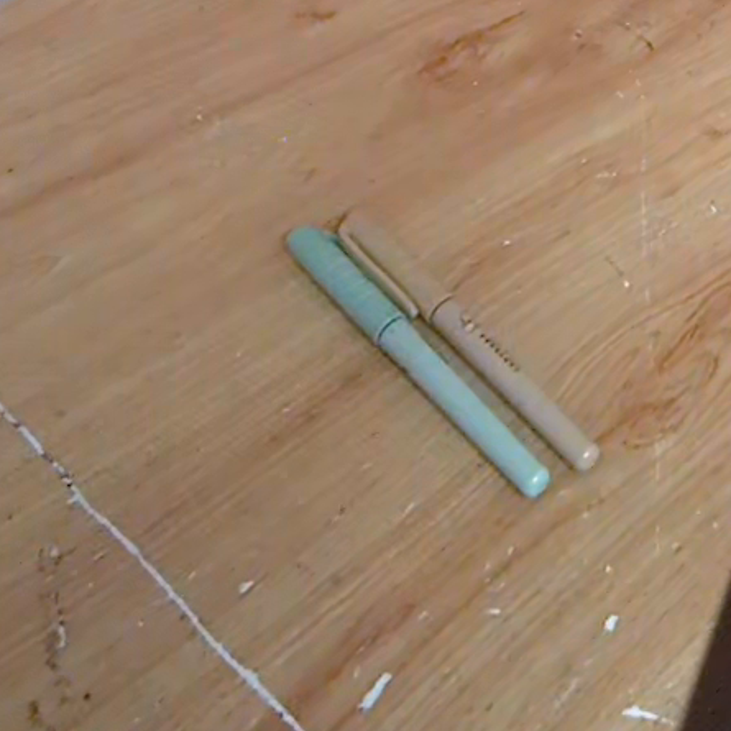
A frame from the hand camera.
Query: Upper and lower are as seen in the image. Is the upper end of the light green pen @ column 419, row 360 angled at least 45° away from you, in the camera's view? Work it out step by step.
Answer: Ends: upper column 293, row 230; lower column 544, row 489
Axis, lower to upper (right, down, forward): (-0.60, -0.62, 0.50)
Result: Nope.
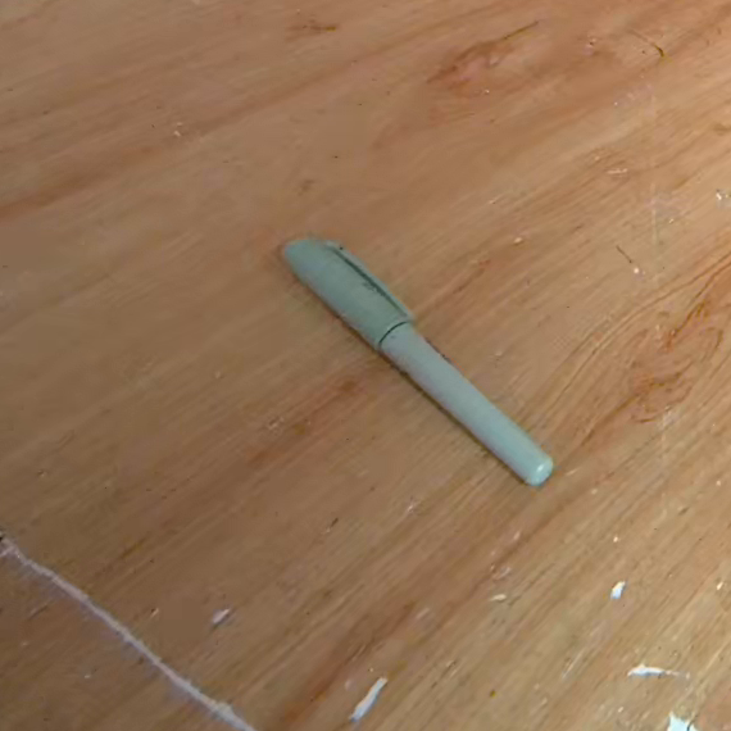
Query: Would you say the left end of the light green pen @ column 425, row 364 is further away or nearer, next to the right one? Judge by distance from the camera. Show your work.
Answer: Ends: left column 296, row 239; right column 546, row 481
Axis, right to left (right, down, forward): (-0.59, -0.64, 0.48)
Result: Further away.
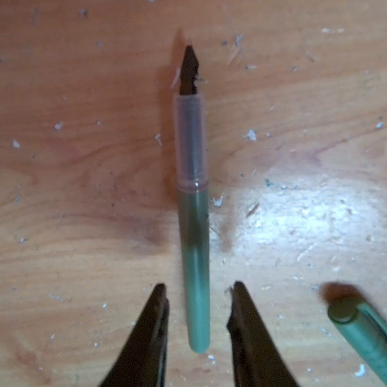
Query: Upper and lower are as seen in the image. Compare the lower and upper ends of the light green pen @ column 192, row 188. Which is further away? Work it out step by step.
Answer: Ends: upper column 186, row 45; lower column 200, row 353
Axis, lower to upper (right, down, forward): (-0.04, -0.89, -0.45)
Result: Lower.
